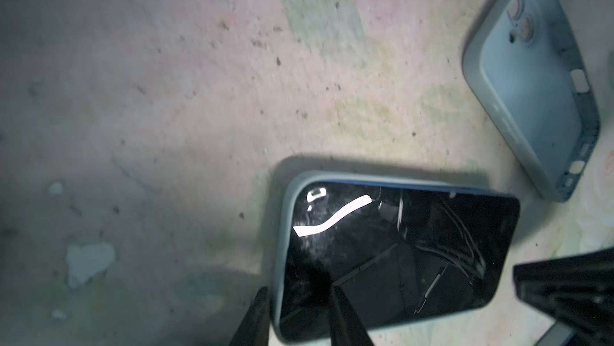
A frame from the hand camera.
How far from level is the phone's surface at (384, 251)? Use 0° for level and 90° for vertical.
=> 4°.
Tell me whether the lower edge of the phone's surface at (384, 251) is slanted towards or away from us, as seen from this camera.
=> Away.
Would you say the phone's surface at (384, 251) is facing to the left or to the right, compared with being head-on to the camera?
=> Right.
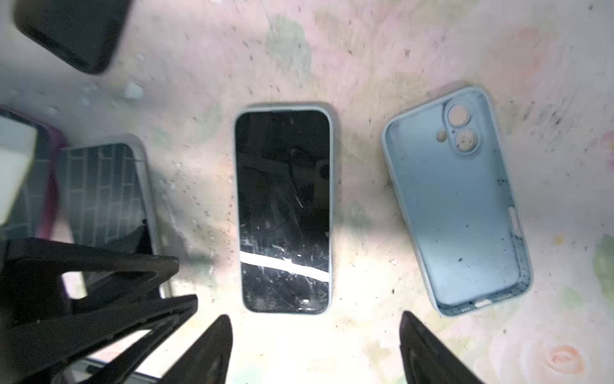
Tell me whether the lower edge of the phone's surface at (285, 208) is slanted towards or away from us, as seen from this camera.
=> Away.
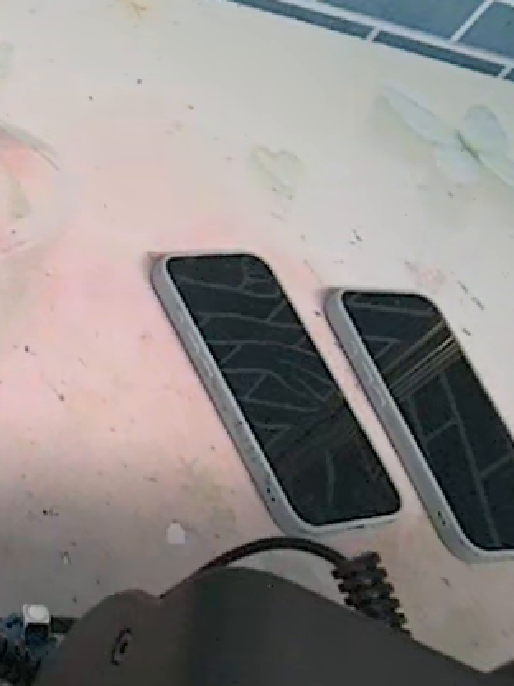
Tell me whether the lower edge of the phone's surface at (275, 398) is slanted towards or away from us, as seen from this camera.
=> Towards.
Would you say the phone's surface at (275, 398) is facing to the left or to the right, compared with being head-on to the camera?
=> Right.
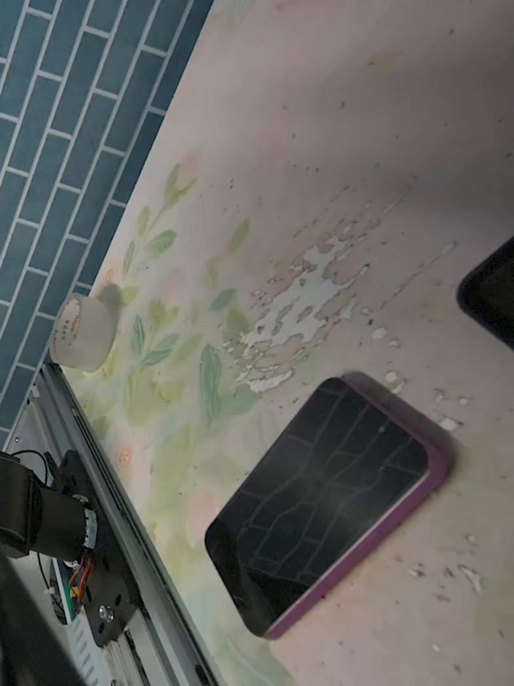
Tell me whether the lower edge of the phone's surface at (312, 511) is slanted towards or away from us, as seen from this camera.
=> Towards.
